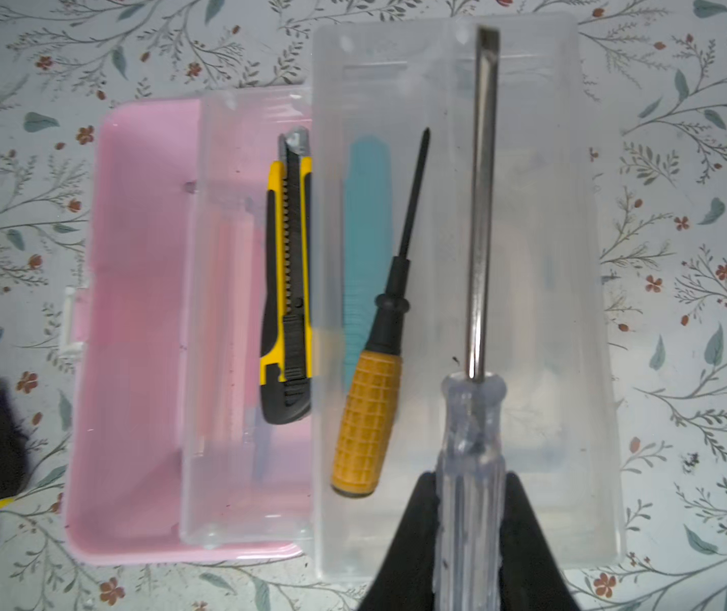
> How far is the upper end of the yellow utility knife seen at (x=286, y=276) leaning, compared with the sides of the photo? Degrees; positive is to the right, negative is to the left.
0
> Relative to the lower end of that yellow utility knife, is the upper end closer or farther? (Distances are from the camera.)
Farther
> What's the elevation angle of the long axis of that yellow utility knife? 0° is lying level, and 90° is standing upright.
3 deg
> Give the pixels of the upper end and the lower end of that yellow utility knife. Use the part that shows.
(x=287, y=124) and (x=286, y=423)
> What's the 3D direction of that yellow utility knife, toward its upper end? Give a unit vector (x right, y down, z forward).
x=-0.04, y=-0.98, z=0.19
